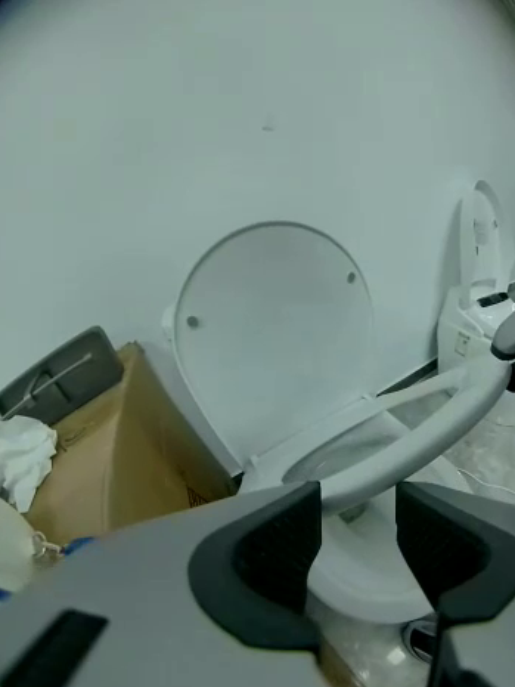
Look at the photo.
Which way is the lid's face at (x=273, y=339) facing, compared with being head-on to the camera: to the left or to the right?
right

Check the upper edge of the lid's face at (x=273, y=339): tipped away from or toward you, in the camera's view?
toward

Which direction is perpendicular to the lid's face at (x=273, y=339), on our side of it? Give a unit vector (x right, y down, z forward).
(0.24, 0.25, -0.94)

